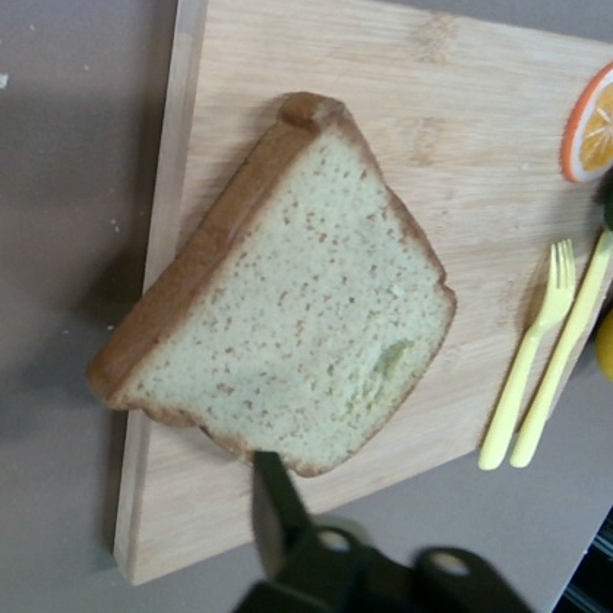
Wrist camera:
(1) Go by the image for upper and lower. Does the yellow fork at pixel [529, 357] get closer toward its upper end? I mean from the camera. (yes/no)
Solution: yes
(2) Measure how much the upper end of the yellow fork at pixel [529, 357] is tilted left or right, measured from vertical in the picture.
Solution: right by 23°
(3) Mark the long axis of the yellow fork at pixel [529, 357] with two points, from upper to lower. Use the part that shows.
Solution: [577, 241] and [482, 469]
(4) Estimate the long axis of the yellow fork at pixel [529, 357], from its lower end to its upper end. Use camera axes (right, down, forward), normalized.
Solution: x=0.15, y=-0.85, z=-0.51
